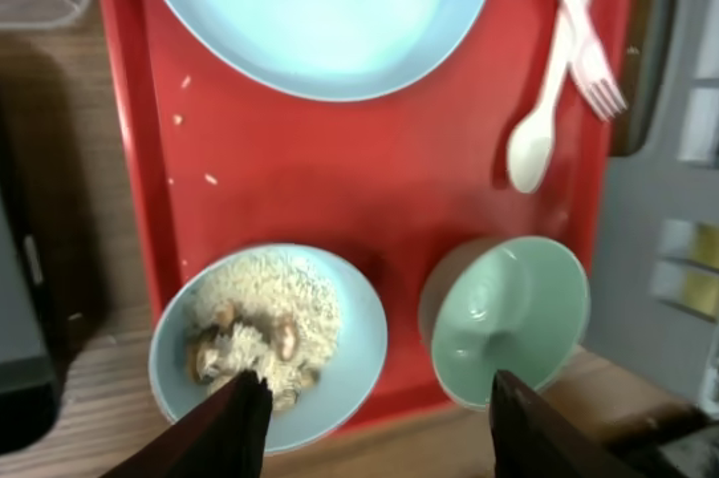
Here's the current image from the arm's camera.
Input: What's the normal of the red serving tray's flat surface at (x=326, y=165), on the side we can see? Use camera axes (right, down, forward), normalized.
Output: (0.30, 0.27, -0.91)
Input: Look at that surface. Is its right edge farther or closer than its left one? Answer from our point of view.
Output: Farther.
